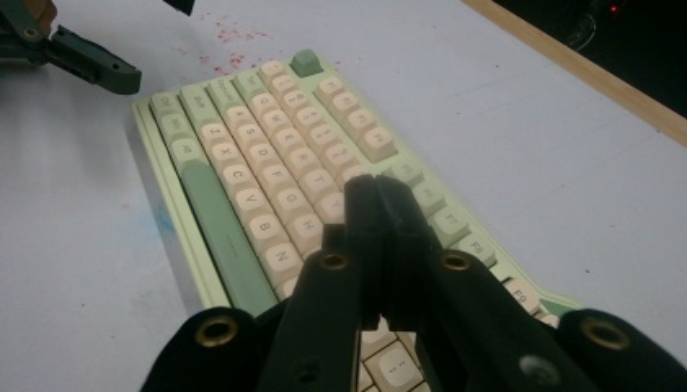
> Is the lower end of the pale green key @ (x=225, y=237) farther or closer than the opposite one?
closer
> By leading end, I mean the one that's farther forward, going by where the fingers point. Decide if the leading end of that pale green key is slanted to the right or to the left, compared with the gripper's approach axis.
to the left
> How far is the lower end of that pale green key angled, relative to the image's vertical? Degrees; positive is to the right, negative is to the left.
25
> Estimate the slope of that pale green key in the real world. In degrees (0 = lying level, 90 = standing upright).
1 degree
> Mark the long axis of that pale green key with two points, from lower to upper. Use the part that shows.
(x=260, y=313) and (x=190, y=161)
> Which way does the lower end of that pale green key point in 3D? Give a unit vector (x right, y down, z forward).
x=0.51, y=0.70, z=-0.49
